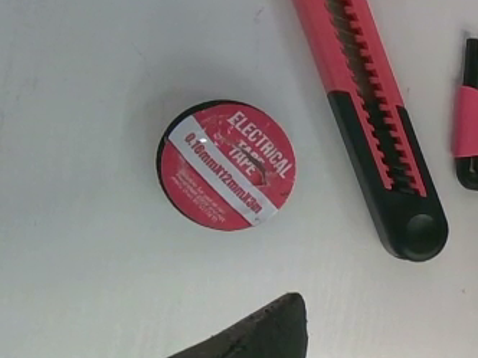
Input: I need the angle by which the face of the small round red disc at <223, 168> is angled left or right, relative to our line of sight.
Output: Right by 5 degrees.
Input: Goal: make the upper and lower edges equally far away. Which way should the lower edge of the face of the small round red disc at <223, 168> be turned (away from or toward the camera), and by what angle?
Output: 0 degrees.
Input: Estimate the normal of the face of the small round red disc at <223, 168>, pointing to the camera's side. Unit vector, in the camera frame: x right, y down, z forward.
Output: [0.11, 0.01, -0.99]
